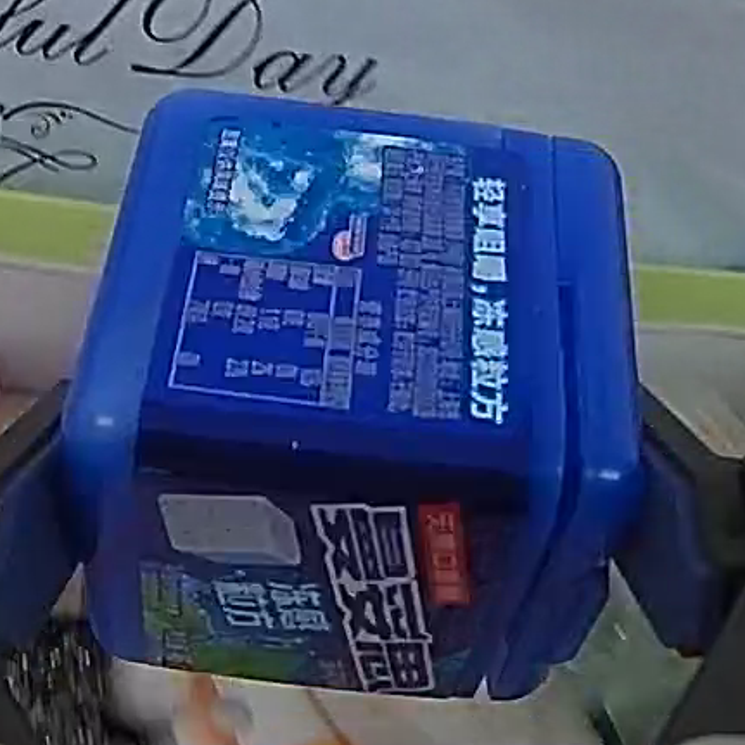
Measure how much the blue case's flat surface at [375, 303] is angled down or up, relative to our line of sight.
36° up

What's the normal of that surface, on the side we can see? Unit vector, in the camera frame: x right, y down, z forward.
[0.13, -0.54, -0.83]

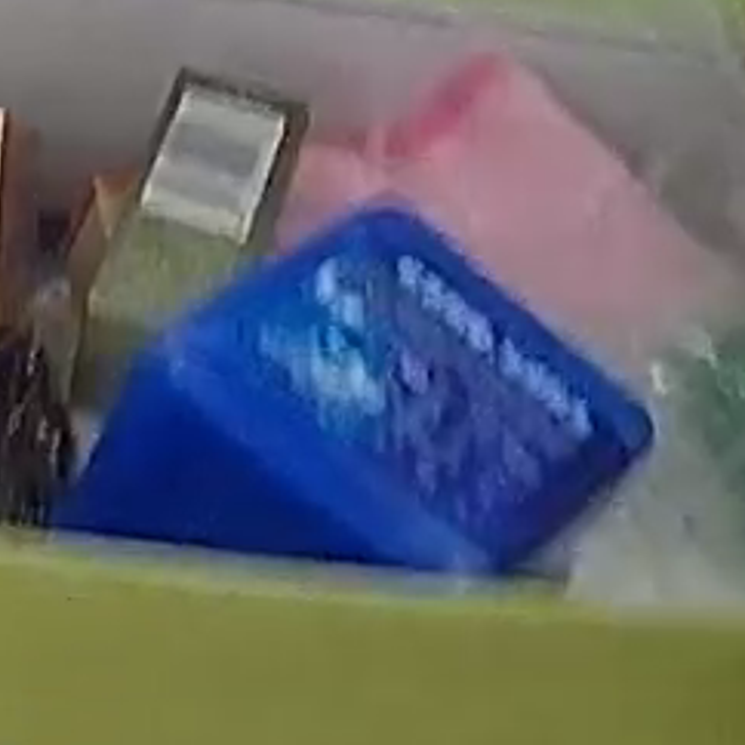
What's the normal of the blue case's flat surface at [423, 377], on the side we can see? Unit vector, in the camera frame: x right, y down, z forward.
[0.41, -0.64, -0.65]

